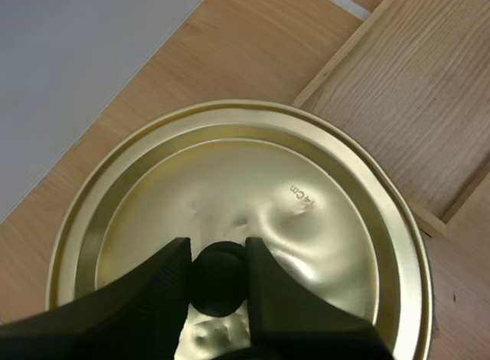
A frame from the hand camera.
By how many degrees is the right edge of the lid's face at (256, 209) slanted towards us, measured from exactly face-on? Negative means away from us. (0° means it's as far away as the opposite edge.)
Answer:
4
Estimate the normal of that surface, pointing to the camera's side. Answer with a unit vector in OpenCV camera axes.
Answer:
[-0.10, -0.15, -0.98]
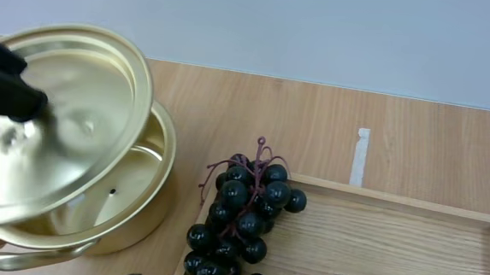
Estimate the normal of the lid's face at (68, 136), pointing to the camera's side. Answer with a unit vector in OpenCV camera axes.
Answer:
[-0.12, -0.56, -0.82]
